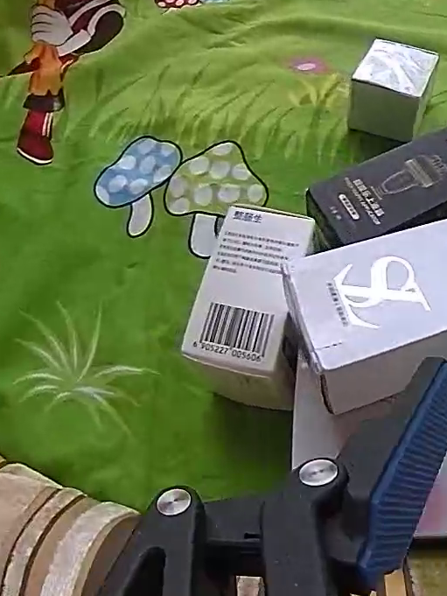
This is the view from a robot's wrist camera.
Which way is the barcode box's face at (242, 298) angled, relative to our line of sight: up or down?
up
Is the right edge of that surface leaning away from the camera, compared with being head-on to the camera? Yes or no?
no
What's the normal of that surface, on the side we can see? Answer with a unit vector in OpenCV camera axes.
x=-0.27, y=-0.46, z=-0.84
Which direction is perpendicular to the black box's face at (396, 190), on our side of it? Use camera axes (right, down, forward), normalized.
x=-0.23, y=-0.45, z=-0.86
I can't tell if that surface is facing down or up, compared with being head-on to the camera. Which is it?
up
